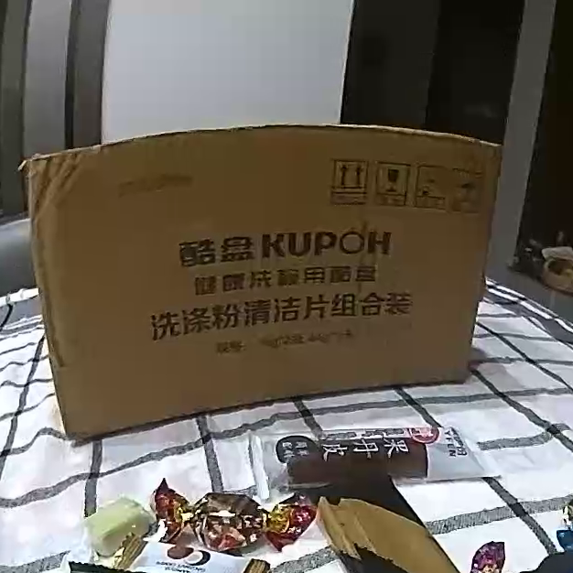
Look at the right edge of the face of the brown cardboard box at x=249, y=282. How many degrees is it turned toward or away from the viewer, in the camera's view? 12° away.
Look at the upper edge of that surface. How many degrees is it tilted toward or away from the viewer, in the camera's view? 15° toward.
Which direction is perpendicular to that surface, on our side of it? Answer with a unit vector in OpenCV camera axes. [0.25, 0.26, -0.93]
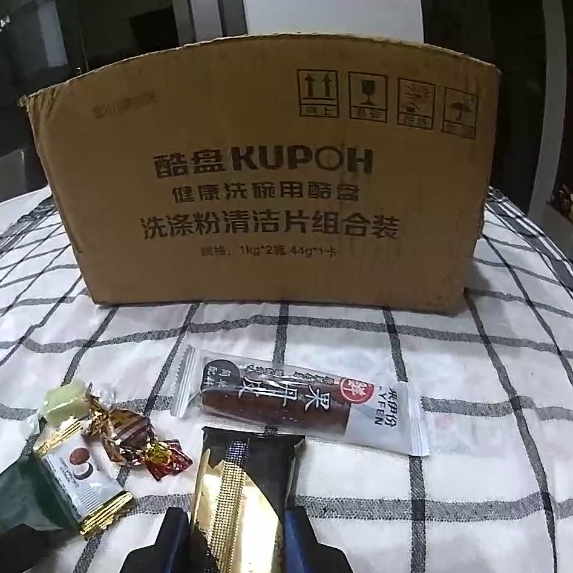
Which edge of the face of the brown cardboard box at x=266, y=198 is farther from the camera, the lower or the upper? Lower.
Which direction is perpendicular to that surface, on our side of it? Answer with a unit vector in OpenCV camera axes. [-0.06, 0.56, -0.83]
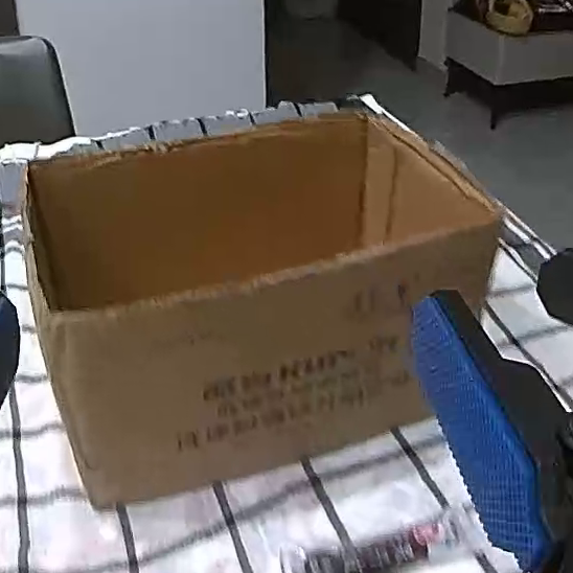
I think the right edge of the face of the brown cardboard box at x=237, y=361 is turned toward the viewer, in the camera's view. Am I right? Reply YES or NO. NO
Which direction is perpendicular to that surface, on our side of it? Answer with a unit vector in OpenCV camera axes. [0.37, 0.61, -0.70]
